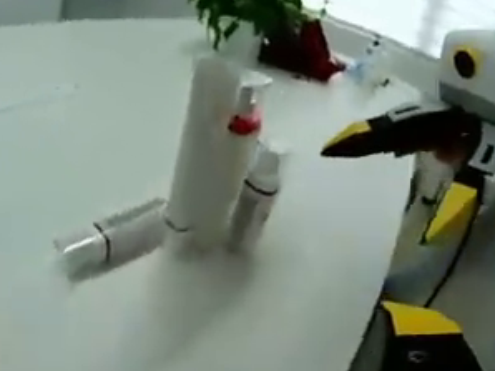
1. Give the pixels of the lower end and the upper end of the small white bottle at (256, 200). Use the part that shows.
(235, 251) and (276, 148)
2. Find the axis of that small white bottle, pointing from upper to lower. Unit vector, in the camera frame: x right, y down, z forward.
[-0.30, 0.82, 0.49]
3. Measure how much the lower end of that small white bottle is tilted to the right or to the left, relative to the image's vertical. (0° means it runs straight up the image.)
21° left.
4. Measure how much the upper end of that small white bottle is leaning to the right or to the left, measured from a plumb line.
1° right.
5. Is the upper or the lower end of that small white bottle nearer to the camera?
Upper.
